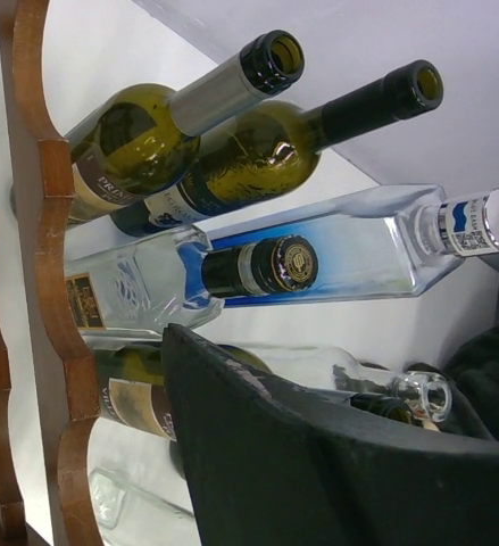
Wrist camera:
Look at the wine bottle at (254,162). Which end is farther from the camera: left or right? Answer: left
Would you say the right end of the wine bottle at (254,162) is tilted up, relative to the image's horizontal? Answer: yes
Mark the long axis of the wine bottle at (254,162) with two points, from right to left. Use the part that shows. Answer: (436,69) and (119,232)
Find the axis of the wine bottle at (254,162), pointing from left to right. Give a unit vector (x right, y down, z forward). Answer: (0.77, -0.24, -0.60)
